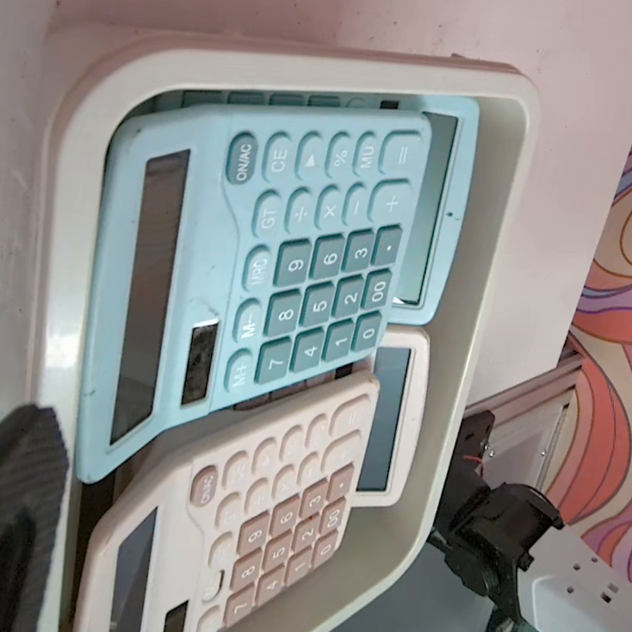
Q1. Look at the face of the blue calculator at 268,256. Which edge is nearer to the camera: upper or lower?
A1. the upper edge

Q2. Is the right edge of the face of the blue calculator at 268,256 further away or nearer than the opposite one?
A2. further away

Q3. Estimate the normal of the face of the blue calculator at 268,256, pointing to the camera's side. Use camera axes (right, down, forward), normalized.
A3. (0.55, 0.52, -0.65)

